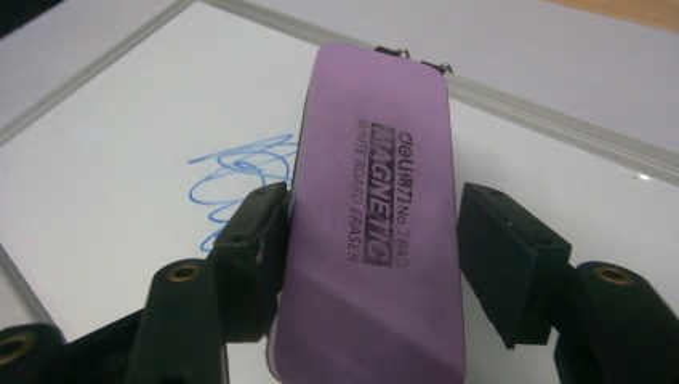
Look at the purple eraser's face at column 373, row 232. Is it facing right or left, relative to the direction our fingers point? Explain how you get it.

Normal (right, down, forward): (0.13, -0.39, -0.91)
Fingers: (-0.01, -0.31, 0.95)
Result: Right.

